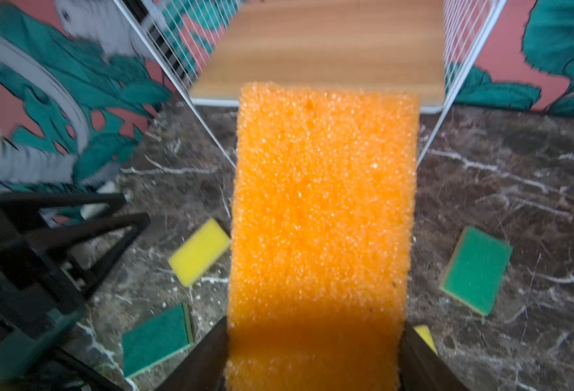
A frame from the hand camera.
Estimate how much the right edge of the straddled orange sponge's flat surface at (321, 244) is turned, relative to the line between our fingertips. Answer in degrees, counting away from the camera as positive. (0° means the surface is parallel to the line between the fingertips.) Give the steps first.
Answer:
Normal (right, down, forward): (-0.21, -0.01, -0.98)
Line between the fingertips: (1.00, 0.00, -0.10)
Result: -7
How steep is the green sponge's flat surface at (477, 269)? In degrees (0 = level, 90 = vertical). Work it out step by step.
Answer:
Normal (right, down, forward): (-0.28, -0.45, -0.85)
Up: (-0.24, -0.45, -0.86)
Result: 2°.
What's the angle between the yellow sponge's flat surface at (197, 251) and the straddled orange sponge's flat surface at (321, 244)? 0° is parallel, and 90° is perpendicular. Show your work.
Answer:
Normal (right, down, forward): (-0.21, -0.43, -0.88)
Other normal: (-0.21, -0.01, -0.98)
Result: 25°.
